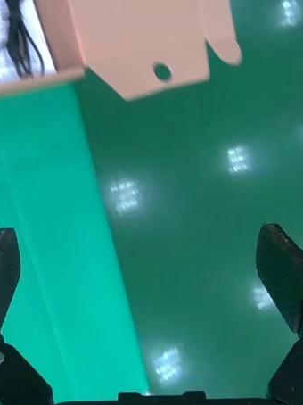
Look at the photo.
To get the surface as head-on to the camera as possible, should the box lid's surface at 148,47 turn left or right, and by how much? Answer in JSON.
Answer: {"turn": "left", "degrees": 37}
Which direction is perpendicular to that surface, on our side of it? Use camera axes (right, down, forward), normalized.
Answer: x=0.59, y=0.02, z=-0.81
